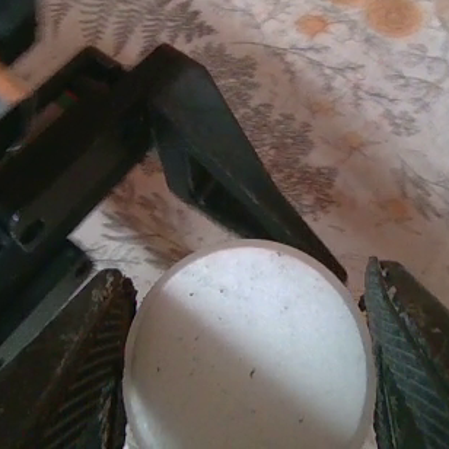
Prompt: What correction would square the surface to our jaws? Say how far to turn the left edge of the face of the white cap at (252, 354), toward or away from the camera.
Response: Turn it 2° toward the camera.

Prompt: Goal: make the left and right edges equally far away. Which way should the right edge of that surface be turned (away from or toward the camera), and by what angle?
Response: Turn it 2° away from the camera.

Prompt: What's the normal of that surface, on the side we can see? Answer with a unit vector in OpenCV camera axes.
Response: (-0.07, -0.27, -0.96)

